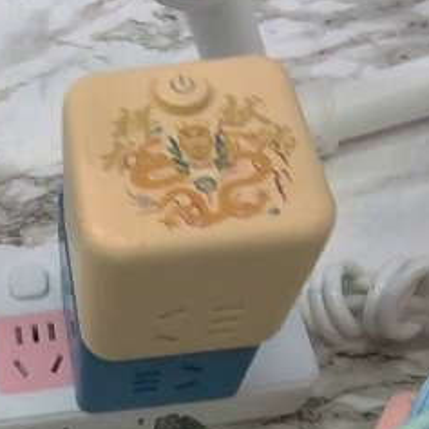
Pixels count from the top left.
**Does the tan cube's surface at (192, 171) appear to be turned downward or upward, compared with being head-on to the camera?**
up

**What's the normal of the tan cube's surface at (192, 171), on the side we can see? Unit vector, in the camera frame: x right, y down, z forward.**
x=0.09, y=-0.52, z=-0.85

